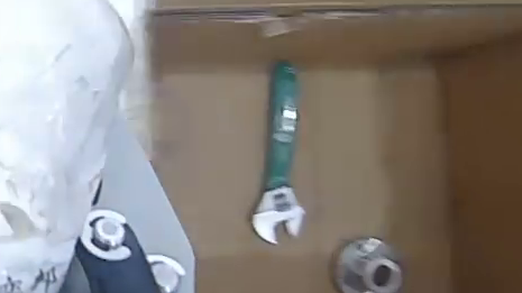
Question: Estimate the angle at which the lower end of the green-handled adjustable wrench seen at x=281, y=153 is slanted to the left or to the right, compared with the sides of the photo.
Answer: Left by 3°.

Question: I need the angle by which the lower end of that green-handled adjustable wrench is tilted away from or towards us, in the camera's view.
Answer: Towards by 1°.

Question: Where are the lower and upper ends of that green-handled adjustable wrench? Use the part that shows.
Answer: x=276, y=244 and x=285, y=62

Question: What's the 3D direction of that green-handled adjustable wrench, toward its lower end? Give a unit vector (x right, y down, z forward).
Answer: (-0.06, 1.00, -0.02)

